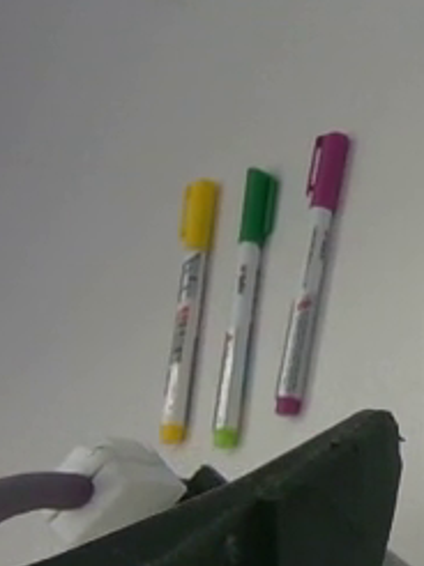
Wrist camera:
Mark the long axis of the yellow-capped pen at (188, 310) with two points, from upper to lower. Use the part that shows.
(205, 179) and (171, 443)
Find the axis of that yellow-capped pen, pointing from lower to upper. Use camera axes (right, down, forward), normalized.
[0.11, -0.92, 0.39]
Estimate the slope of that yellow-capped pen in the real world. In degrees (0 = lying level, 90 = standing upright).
1°
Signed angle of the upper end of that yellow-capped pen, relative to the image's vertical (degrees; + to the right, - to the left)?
7
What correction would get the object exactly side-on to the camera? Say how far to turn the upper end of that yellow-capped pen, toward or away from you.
turn it toward me by 21°
